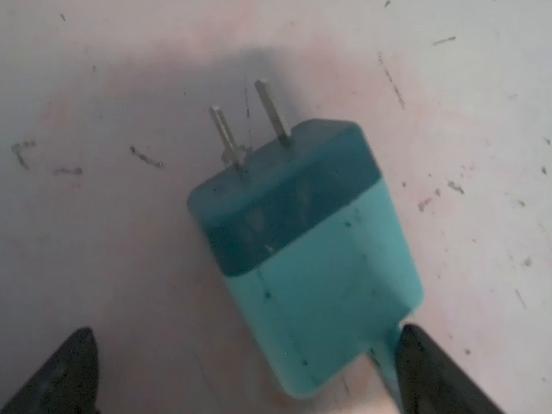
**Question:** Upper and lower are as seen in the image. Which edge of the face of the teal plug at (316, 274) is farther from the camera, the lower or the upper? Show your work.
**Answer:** Normal (right, down, forward): [0.30, 0.19, -0.93]
Result: lower

